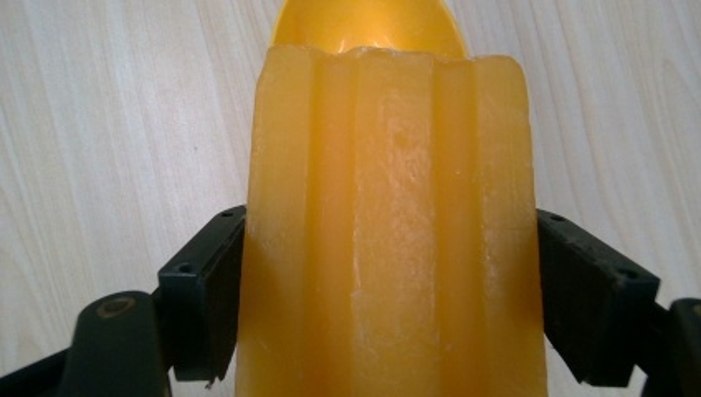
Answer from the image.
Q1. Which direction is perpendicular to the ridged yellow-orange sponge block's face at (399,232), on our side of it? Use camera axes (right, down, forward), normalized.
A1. (0.02, -0.11, -0.99)

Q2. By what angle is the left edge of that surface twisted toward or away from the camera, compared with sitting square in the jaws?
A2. 0 degrees

